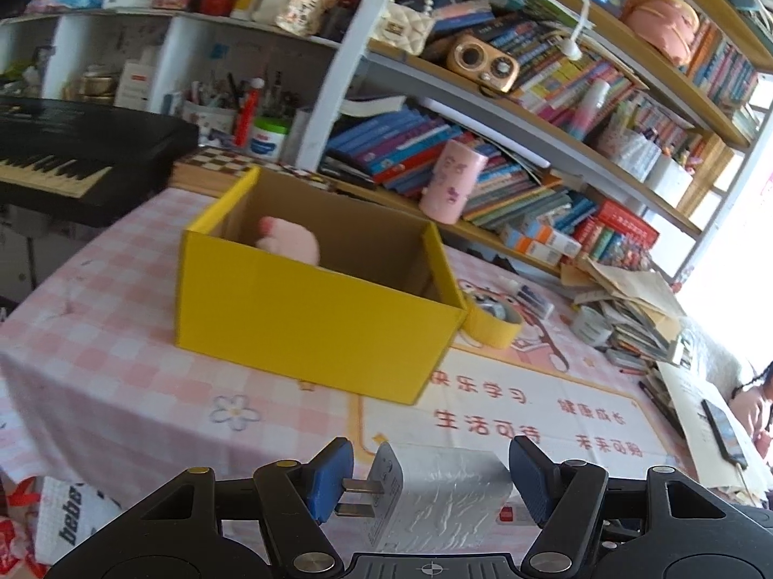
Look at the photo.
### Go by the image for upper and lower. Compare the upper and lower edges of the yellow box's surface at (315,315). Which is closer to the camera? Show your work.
Normal (right, down, forward): [0.03, 0.51, -0.86]
Result: the upper edge

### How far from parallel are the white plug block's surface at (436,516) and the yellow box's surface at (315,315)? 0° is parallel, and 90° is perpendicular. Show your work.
Normal (right, down, forward): [0.19, 0.21, -0.96]
Other normal: [0.03, 0.51, -0.86]
Result: 20 degrees

